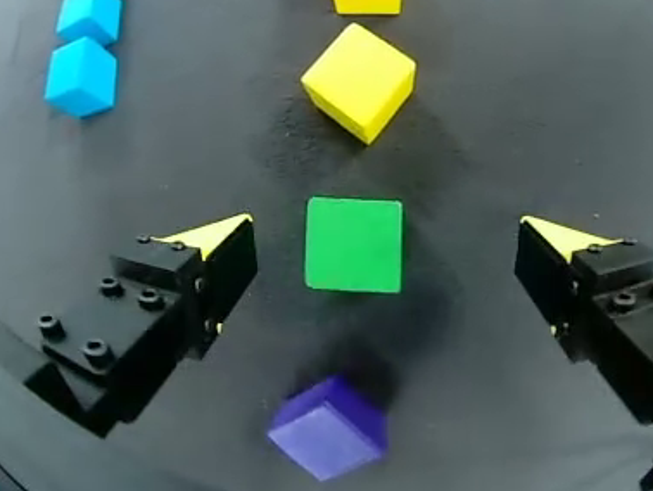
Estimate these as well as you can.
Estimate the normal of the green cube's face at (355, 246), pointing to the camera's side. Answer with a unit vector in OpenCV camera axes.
(-0.17, 0.04, -0.98)

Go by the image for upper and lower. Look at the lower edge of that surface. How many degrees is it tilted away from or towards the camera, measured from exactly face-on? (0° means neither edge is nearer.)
3 degrees away

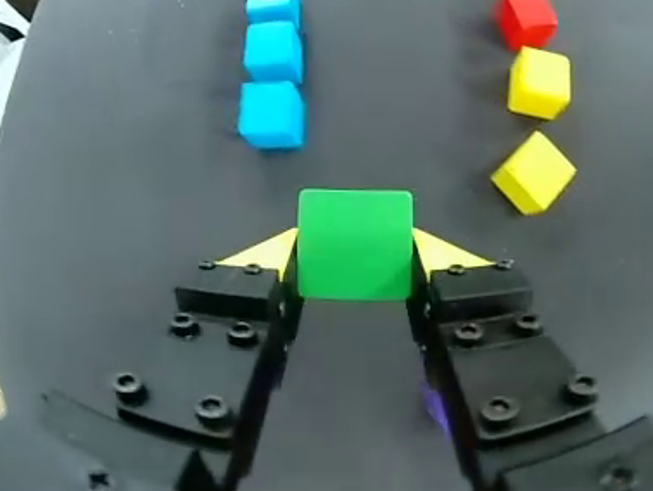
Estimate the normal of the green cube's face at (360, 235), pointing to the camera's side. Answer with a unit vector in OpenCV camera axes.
(-0.09, -0.17, -0.98)

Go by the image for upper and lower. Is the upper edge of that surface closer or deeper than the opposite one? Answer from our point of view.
Deeper

